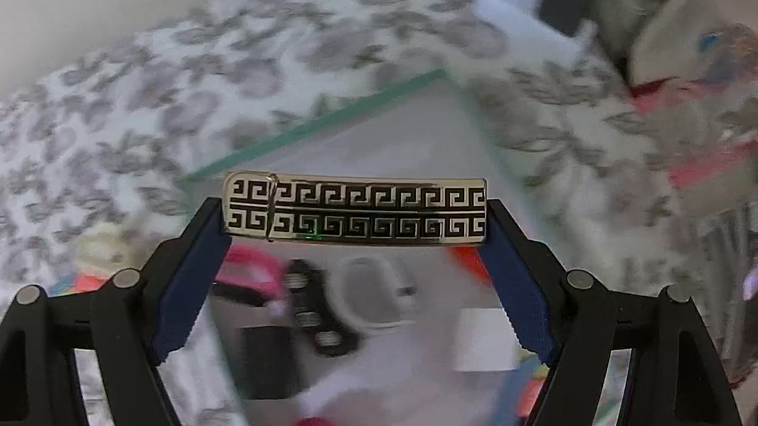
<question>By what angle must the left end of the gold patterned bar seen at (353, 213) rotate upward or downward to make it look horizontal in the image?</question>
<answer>turn it 2 degrees downward</answer>
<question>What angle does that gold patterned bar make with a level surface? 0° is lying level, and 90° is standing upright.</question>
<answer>8 degrees</answer>
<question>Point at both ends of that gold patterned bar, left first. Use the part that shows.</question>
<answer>(222, 203) and (486, 213)</answer>
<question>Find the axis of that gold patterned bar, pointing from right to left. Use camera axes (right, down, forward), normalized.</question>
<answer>[-1.00, -0.03, -0.03]</answer>
